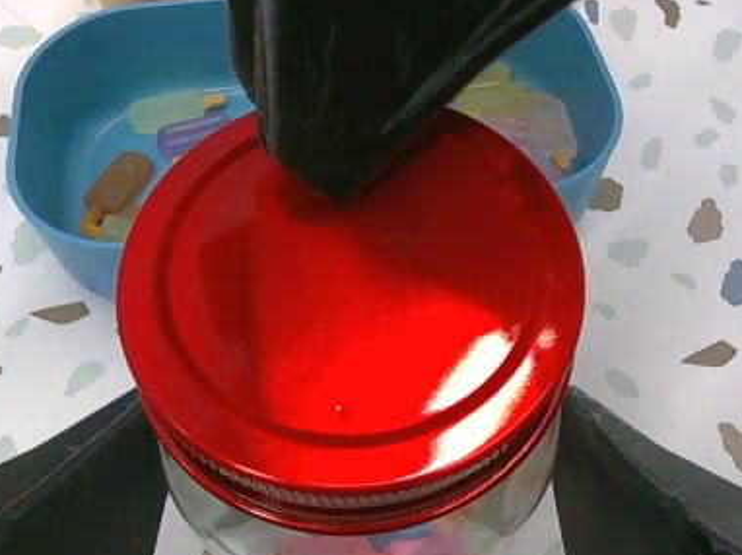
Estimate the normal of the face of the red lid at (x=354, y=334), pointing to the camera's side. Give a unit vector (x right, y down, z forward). (-0.02, -0.51, -0.86)
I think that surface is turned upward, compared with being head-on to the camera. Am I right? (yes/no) yes
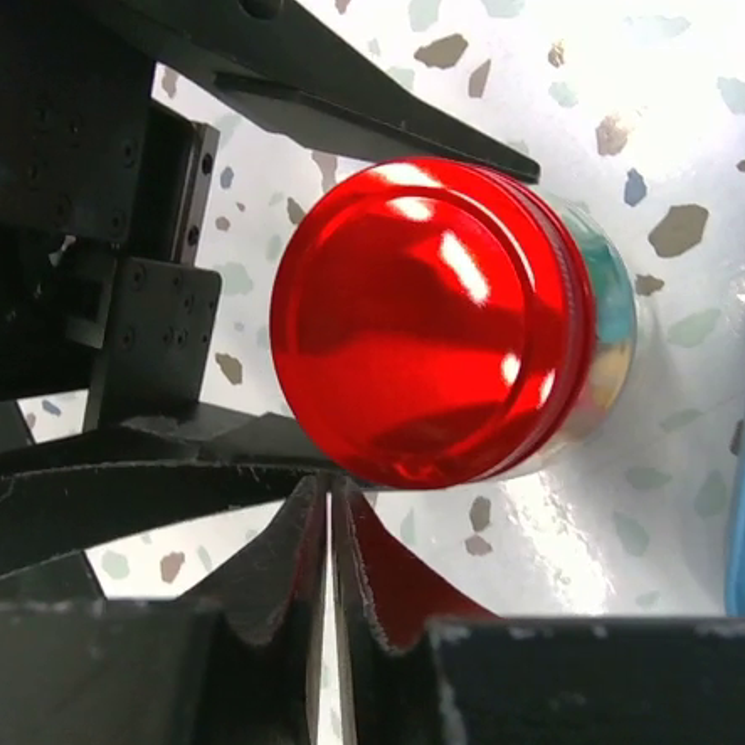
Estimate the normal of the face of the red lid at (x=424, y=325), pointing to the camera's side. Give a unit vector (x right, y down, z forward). (-0.48, 0.01, -0.88)
